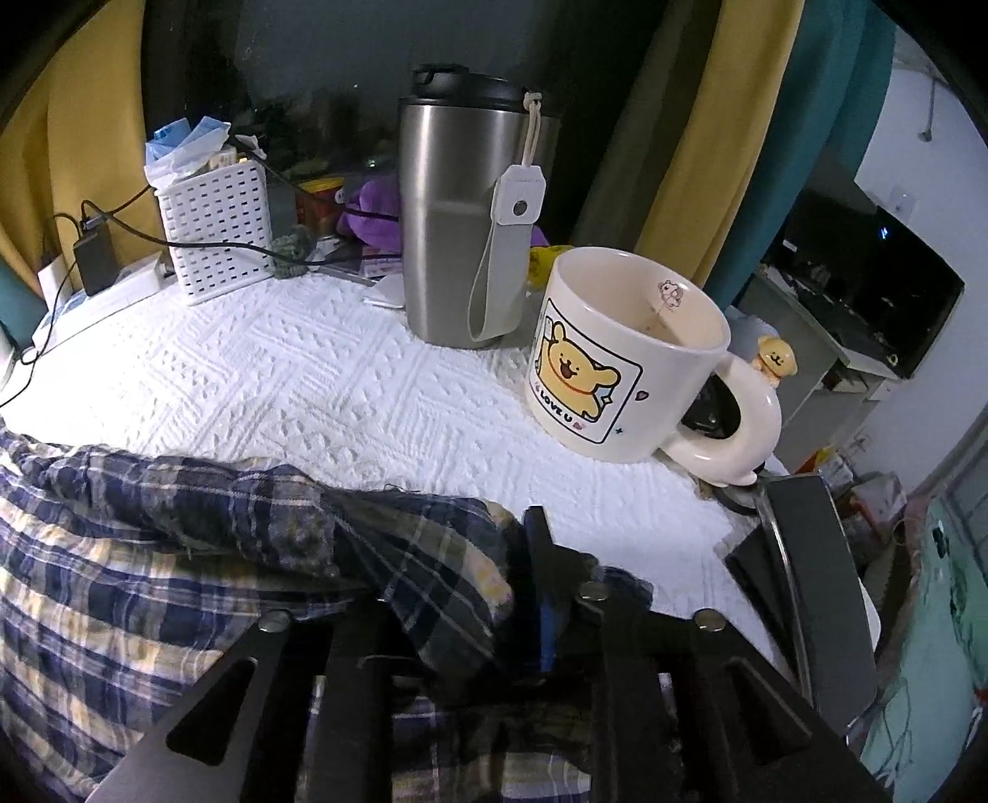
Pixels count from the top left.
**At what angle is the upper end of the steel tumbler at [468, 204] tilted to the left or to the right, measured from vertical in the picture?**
3° right

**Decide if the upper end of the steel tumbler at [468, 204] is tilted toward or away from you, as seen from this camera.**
toward

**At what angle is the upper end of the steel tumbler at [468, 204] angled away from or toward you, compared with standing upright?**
2° away

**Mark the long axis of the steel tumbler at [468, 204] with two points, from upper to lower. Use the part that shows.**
[478, 64] and [461, 348]

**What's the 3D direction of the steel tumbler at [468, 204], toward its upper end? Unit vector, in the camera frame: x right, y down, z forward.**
(0.08, -0.72, -0.69)

